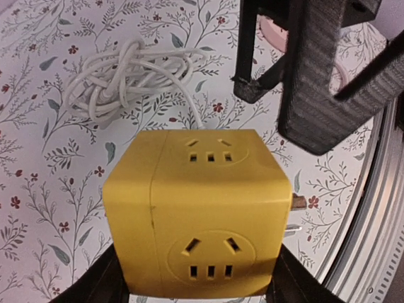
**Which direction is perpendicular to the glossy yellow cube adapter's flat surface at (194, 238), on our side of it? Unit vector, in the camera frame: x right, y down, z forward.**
x=0.03, y=0.37, z=-0.93

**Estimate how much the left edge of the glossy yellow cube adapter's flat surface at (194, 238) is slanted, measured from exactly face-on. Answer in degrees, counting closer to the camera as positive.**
0

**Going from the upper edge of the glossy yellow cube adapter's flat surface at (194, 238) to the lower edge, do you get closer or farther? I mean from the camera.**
Farther

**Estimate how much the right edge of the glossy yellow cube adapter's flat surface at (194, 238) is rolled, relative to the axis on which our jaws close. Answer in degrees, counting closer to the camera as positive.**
-1

